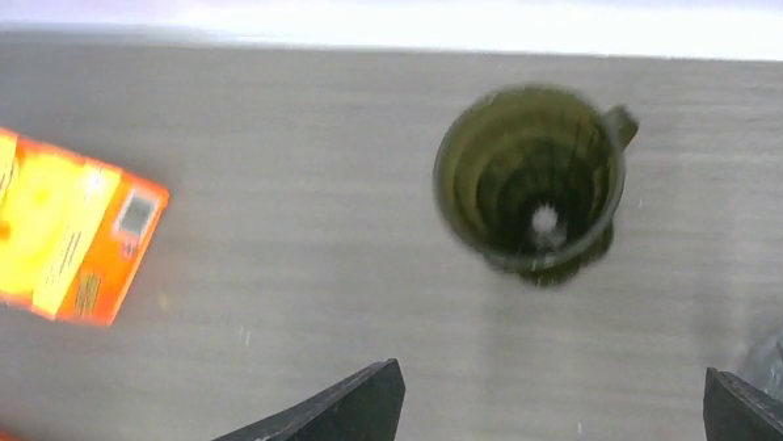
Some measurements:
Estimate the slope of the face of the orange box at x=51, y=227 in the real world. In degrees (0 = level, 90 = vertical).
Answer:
0 deg
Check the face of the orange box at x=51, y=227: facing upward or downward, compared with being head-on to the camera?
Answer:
Up
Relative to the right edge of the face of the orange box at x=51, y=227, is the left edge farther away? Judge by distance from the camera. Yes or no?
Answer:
Yes
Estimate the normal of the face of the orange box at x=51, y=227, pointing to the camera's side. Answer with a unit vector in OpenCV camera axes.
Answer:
[-0.36, -0.31, -0.88]
